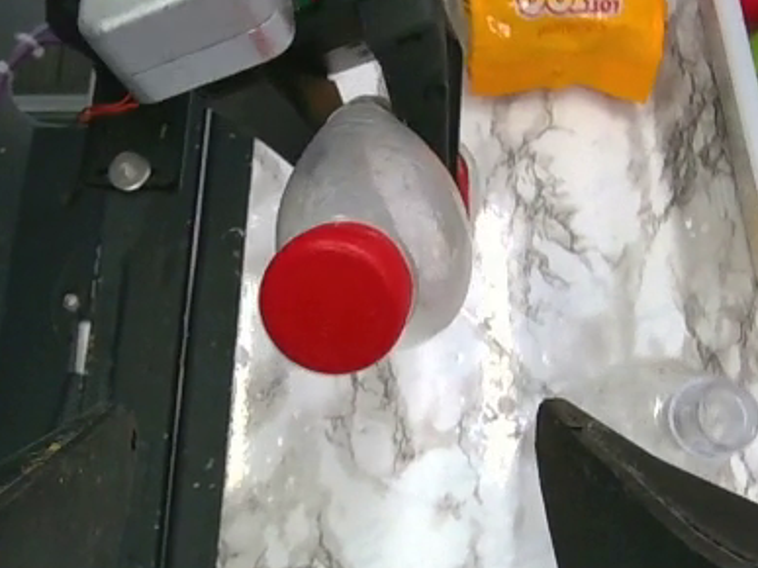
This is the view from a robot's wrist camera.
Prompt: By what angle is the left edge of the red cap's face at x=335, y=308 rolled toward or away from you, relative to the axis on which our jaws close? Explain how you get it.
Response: Normal (right, down, forward): [-0.18, 0.22, -0.96]
Line between the fingertips: [1.00, -0.01, 0.02]
Result: Away by 12°

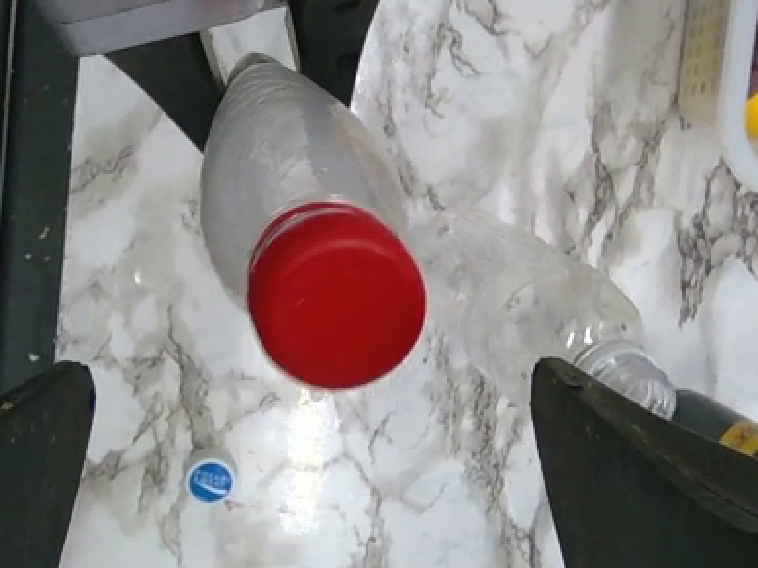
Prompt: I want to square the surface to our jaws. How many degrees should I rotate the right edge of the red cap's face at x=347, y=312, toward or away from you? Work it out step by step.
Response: Normal (right, down, forward): [0.16, 0.26, -0.95]
Line between the fingertips: [1.00, -0.01, 0.05]
Result: Turn it toward me by 6°

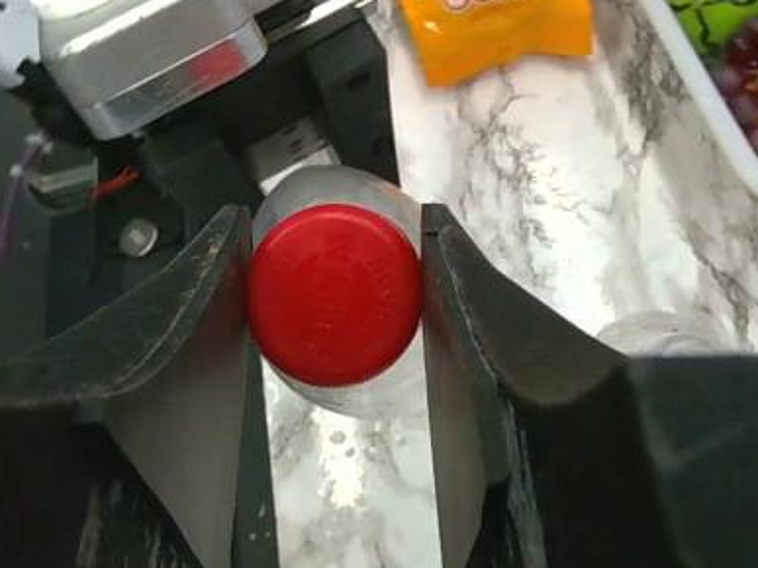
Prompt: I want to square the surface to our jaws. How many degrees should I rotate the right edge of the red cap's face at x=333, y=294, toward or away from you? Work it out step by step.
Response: Normal (right, down, forward): [0.00, 0.09, -1.00]
Line between the fingertips: [1.00, -0.01, 0.01]
Result: Turn it away from me by 1°

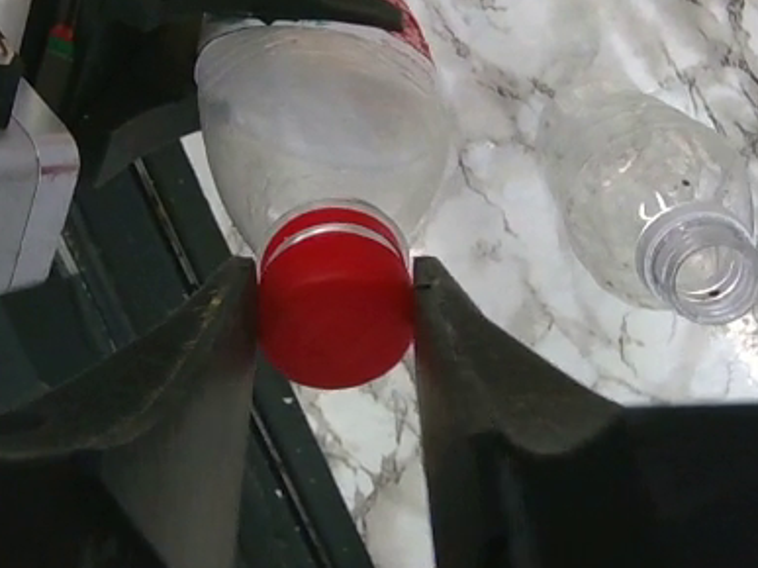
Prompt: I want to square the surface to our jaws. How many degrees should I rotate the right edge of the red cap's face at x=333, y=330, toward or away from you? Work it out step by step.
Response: Normal (right, down, forward): [0.07, 0.58, -0.81]
Line between the fingertips: [1.00, -0.01, 0.01]
Result: Turn it toward me by 3°

